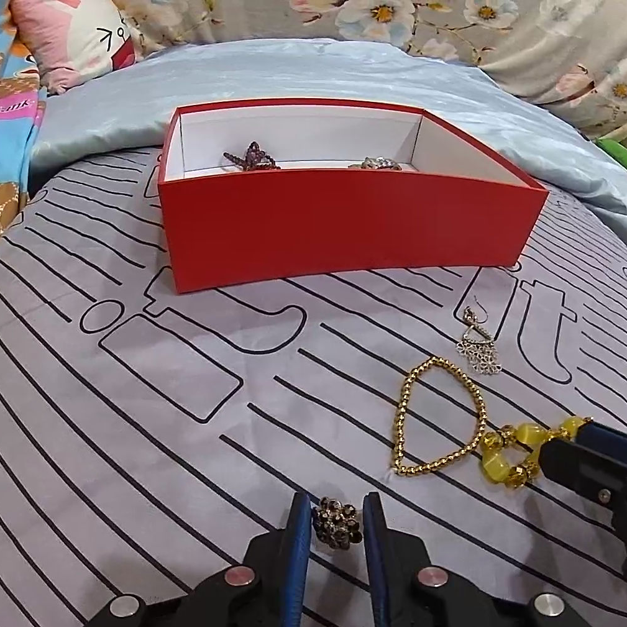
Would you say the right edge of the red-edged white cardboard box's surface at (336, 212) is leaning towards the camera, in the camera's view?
No
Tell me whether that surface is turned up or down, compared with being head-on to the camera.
Down
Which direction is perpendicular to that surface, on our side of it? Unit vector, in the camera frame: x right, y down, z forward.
(0.25, 0.70, -0.67)
